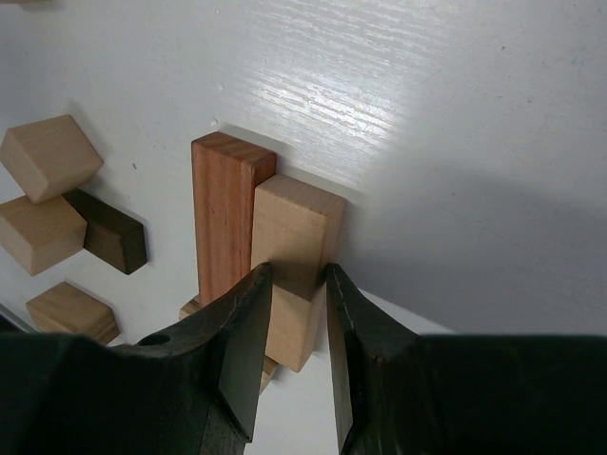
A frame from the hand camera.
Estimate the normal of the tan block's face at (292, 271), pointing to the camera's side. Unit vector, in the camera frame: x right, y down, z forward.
[-0.46, 0.47, -0.75]

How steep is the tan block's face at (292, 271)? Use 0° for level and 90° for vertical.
2 degrees

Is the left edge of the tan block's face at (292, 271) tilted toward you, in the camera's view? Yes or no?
no

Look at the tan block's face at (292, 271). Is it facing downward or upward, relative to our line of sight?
downward

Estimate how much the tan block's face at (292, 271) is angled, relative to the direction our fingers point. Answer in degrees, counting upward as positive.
19

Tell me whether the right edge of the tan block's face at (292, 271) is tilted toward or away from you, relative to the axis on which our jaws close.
toward me

